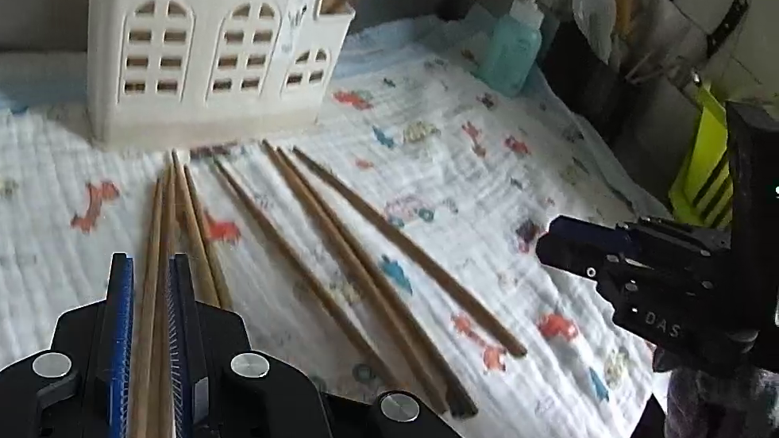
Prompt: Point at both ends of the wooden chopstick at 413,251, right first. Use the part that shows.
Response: 524,356 and 294,149

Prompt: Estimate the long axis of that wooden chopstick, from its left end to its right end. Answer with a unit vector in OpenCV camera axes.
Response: x=0.76, y=0.63, z=-0.16

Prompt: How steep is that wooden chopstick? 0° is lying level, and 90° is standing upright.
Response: 0°

